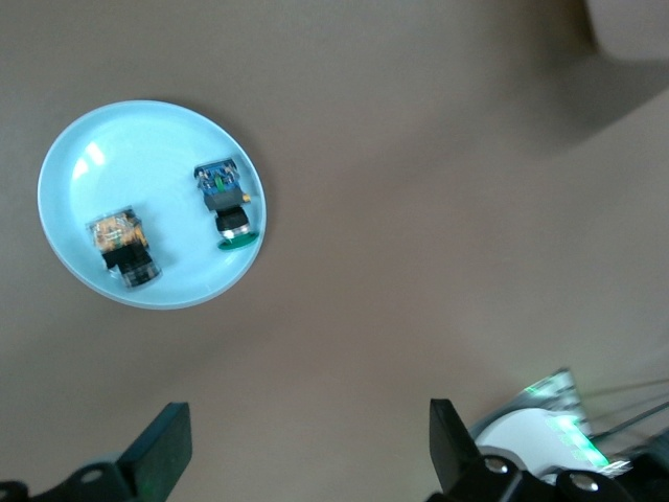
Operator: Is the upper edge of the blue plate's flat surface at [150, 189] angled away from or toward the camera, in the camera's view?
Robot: Toward.
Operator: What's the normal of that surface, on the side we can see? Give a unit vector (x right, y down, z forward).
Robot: x=0.22, y=0.33, z=-0.92
